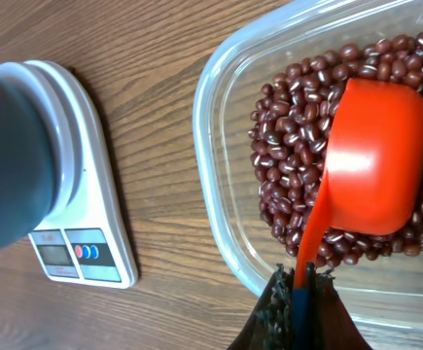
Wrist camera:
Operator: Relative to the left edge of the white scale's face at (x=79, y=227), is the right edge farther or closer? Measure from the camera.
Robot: closer
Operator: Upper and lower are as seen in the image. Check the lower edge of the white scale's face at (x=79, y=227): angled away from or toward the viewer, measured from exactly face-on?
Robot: away from the viewer
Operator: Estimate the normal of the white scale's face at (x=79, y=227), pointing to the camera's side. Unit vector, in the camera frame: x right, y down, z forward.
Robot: x=-0.67, y=0.23, z=-0.70
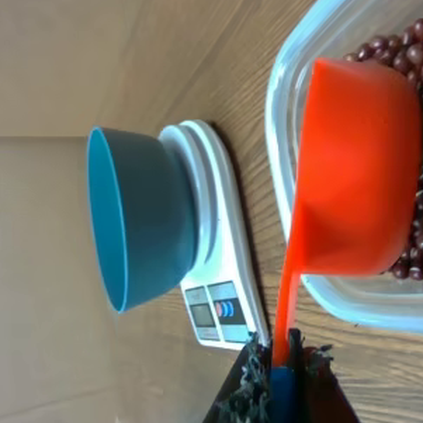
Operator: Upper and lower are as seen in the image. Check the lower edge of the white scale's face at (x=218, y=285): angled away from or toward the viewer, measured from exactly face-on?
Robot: away from the viewer
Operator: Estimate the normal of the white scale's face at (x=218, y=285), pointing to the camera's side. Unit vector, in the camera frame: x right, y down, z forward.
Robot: x=-0.89, y=0.21, z=-0.39
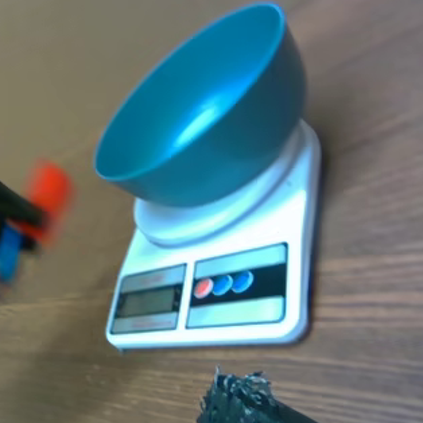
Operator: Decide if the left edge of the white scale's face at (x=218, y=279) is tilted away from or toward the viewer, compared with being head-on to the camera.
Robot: away from the viewer
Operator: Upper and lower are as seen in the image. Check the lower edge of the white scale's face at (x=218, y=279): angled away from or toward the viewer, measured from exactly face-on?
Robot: toward the viewer
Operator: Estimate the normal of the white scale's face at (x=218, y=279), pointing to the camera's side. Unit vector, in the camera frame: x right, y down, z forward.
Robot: x=-0.56, y=-0.54, z=-0.63
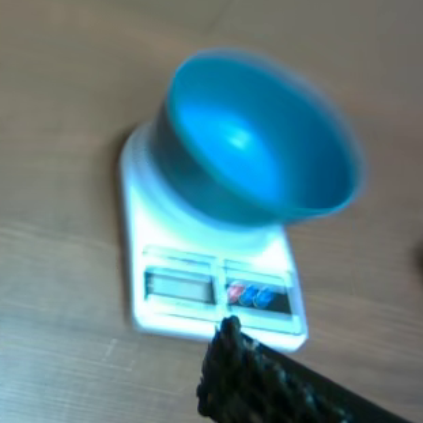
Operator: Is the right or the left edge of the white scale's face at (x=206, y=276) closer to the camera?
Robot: the left edge
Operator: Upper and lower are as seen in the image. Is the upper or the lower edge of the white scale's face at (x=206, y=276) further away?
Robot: the upper edge
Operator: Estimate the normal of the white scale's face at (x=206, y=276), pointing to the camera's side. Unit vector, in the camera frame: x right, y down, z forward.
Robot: x=0.59, y=-0.41, z=-0.70
